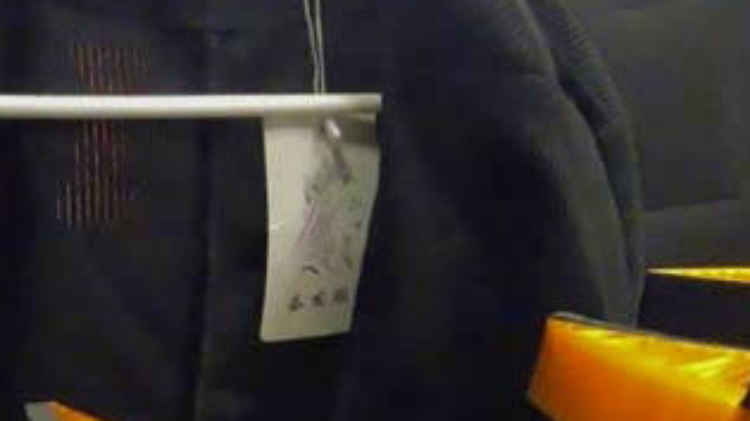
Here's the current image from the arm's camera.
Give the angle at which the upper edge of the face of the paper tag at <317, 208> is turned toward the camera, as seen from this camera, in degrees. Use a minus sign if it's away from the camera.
8
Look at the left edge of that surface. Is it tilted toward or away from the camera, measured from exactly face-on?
Toward the camera.
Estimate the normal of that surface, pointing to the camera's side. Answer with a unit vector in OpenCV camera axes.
x=0.53, y=0.12, z=-0.84
